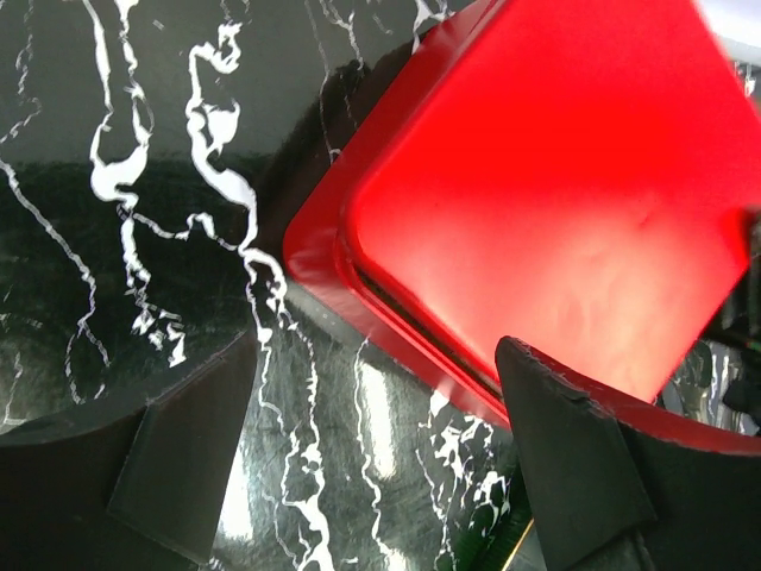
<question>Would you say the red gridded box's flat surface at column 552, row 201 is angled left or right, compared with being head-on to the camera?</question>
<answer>right</answer>
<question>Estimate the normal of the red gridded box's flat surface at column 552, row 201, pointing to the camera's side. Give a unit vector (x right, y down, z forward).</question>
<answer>x=0.34, y=0.11, z=-0.94</answer>
